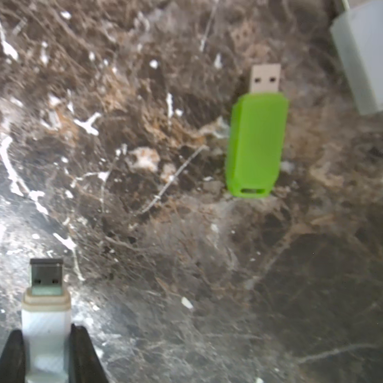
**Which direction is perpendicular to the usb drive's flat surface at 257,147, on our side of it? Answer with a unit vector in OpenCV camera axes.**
x=0.36, y=0.07, z=-0.93

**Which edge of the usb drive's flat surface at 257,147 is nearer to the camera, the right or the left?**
the left edge

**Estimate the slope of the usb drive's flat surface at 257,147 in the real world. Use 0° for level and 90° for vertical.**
1°

